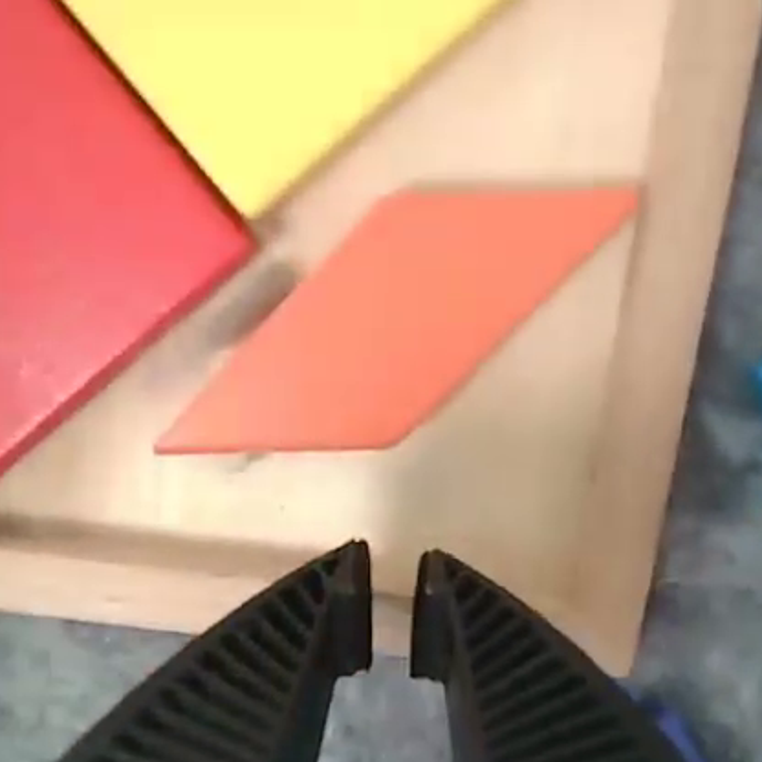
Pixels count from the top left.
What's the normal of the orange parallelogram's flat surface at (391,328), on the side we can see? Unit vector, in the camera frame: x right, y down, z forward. x=-0.07, y=0.19, z=-0.98
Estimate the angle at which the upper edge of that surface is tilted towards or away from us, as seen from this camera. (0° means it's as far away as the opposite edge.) Towards by 7 degrees.
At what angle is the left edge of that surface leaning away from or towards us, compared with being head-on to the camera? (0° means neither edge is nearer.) Away by 3 degrees.
